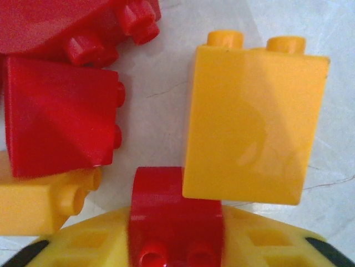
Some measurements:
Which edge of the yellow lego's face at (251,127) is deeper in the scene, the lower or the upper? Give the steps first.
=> Normal (right, down, forward): (-0.02, 0.21, -0.98)
Result: lower
